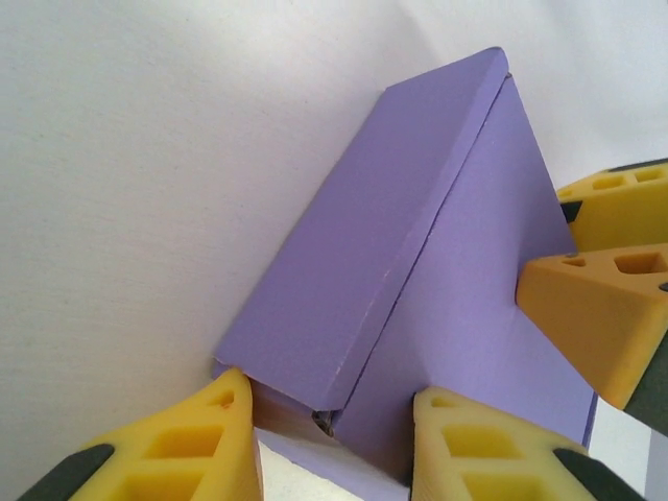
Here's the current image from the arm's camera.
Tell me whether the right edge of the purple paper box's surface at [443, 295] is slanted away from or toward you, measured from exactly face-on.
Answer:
away from me
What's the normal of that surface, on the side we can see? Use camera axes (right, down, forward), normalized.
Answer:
(0.66, 0.07, -0.75)
